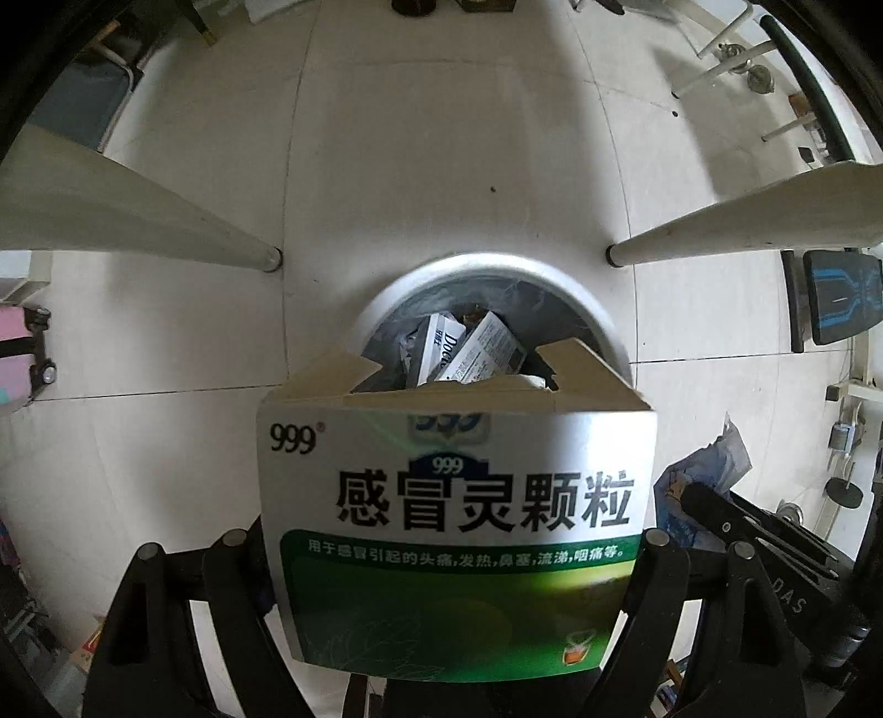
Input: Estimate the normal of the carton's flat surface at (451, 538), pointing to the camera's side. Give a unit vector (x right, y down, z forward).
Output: x=-0.05, y=-0.09, z=-0.99
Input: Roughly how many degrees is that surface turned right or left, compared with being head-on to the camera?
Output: 2 degrees left.
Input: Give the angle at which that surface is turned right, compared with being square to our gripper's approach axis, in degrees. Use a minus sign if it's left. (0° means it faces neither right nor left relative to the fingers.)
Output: -4
